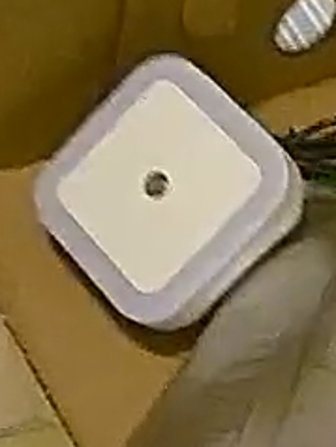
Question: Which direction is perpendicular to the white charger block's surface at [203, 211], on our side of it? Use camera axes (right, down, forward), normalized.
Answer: [-0.33, -0.25, -0.91]

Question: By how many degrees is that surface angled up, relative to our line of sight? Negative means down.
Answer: 16

